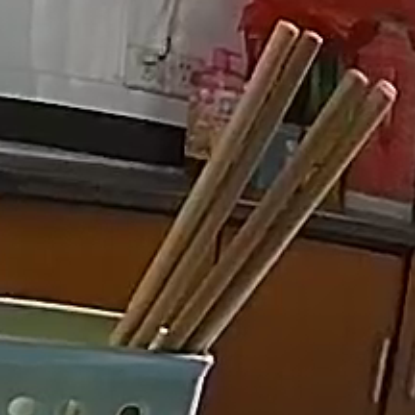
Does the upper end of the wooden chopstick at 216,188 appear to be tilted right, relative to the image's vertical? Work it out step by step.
Ends: upper 303,27; lower 123,348
Result: Yes.
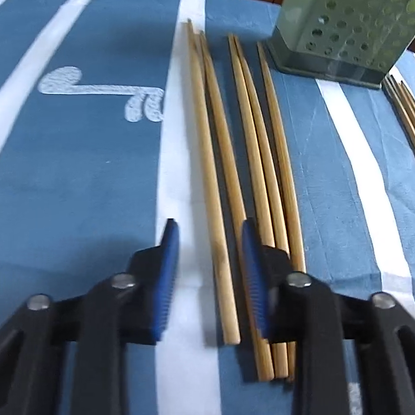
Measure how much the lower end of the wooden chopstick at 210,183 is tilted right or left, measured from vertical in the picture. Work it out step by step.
Ends: lower 232,344; upper 189,20
Result: Right by 7°.
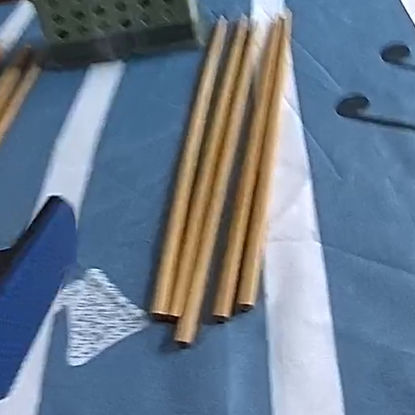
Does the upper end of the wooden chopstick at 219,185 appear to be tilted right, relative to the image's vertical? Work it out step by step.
Ends: upper 255,23; lower 185,345
Result: Yes.
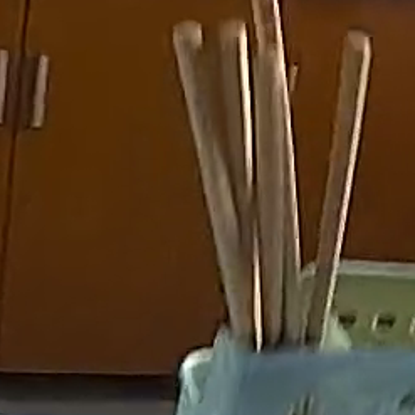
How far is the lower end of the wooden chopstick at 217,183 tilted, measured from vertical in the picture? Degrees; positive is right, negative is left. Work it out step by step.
Ends: lower 248,345; upper 183,21
Result: 11
